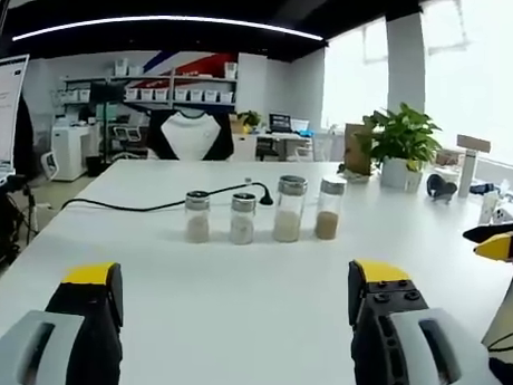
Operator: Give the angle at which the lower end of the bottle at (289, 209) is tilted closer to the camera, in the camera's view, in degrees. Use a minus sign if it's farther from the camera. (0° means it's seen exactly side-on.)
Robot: -22
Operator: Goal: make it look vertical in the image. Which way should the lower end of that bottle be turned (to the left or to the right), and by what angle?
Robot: turn it 9 deg right
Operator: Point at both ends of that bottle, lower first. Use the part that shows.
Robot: (283, 242) and (294, 176)
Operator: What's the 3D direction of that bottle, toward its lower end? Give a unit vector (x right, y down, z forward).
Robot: (-0.10, 0.94, 0.31)
